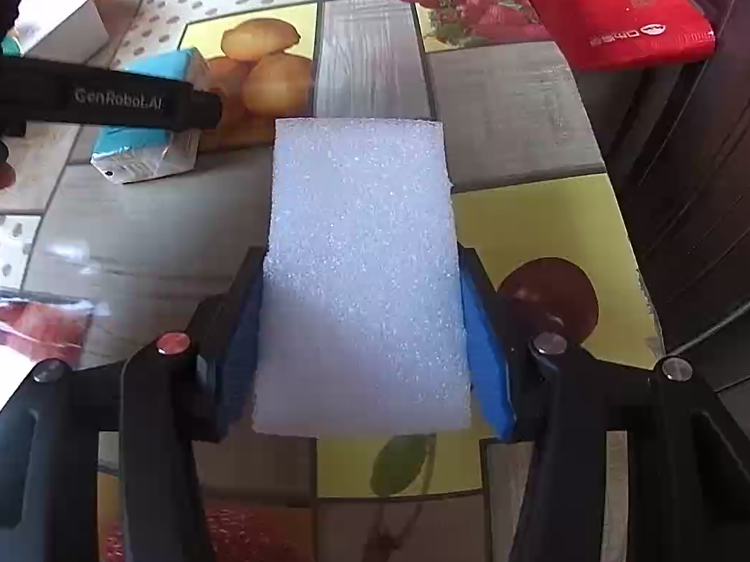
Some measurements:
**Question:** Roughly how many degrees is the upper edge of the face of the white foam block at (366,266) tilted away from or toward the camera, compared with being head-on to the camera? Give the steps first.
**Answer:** Normal (right, down, forward): [0.03, -0.31, -0.95]
Result: away by 20 degrees

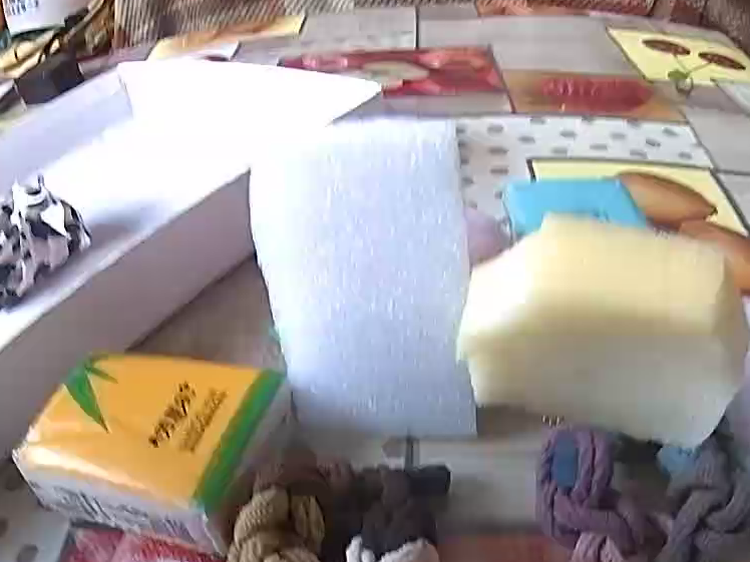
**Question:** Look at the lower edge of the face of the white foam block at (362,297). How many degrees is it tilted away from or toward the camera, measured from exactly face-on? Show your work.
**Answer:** Normal (right, down, forward): [-0.19, 0.43, -0.88]
Result: away by 27 degrees

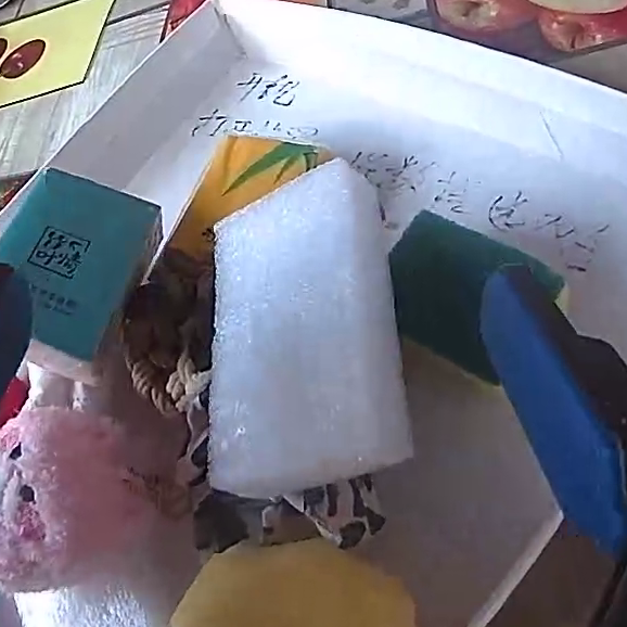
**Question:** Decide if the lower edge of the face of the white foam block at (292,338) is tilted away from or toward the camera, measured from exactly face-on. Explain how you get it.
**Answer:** Normal (right, down, forward): [-0.44, -0.37, -0.82]
Result: toward

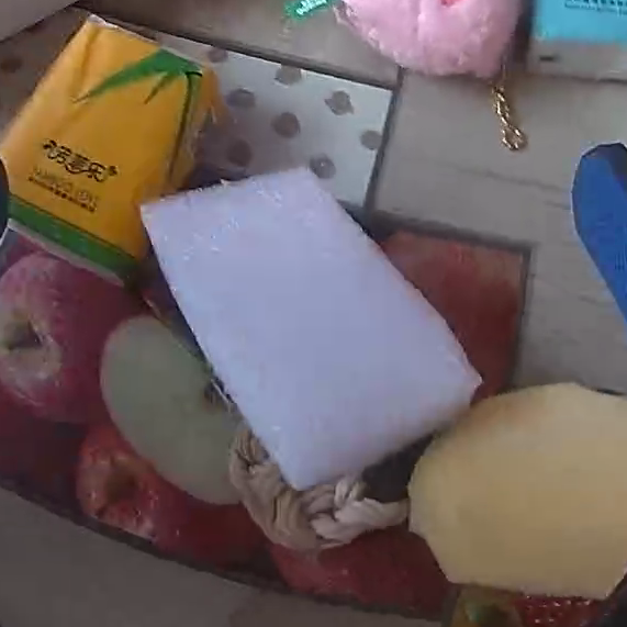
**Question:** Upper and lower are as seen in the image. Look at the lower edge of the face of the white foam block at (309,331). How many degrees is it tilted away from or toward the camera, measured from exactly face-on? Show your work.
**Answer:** Normal (right, down, forward): [0.02, -0.45, -0.89]
Result: toward by 25 degrees

